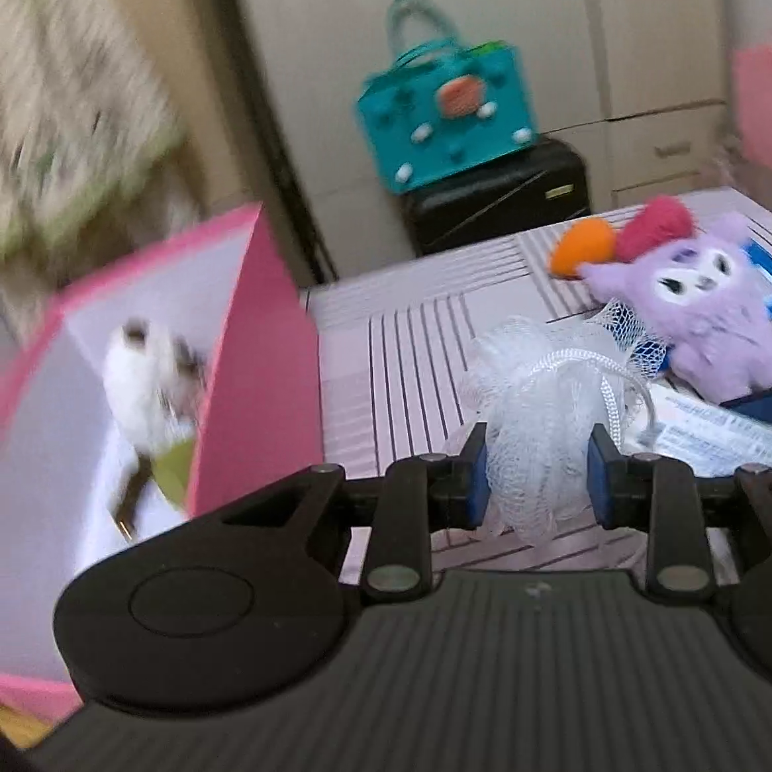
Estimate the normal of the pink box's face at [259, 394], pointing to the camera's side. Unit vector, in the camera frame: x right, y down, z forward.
[0.94, -0.32, -0.12]
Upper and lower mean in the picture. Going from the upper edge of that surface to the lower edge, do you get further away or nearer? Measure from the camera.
nearer
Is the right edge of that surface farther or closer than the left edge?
farther
